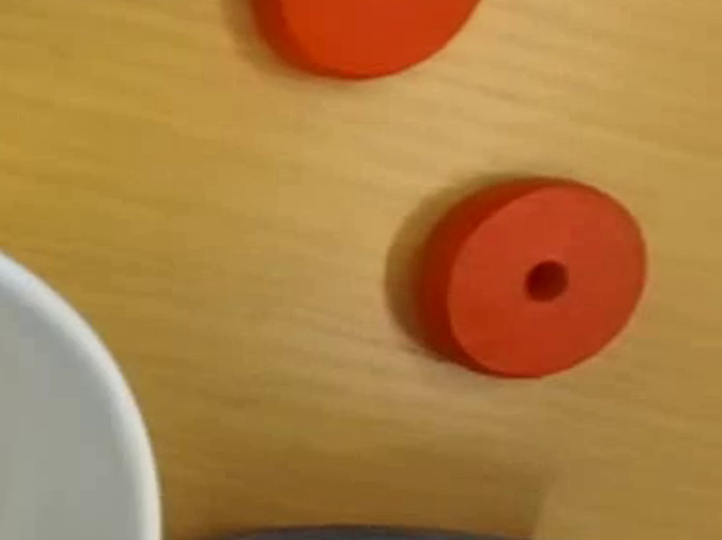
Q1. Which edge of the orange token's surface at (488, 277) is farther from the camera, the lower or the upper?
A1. lower

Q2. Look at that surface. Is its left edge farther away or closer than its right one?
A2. closer

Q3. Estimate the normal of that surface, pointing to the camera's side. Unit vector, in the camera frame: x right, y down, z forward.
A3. (0.46, 0.18, -0.87)

